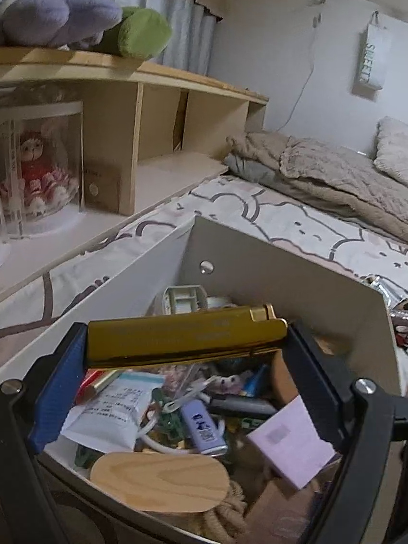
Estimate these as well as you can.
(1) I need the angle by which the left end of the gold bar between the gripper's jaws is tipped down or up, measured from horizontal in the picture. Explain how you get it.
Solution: Ends: left (85,345); right (286,325)
Result: Down by 6 degrees
